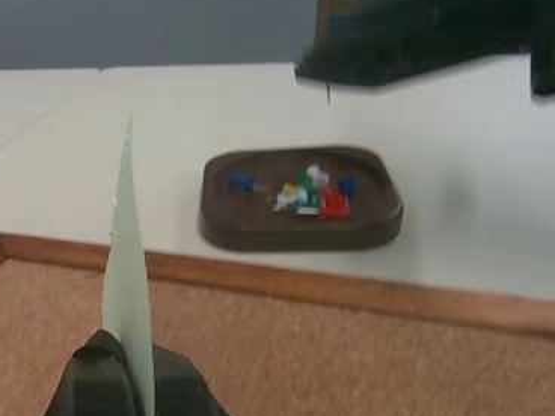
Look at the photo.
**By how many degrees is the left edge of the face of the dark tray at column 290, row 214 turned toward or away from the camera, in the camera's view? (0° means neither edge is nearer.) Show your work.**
Normal (right, down, forward): (0.01, -0.86, -0.52)
Result: toward the camera by 2 degrees

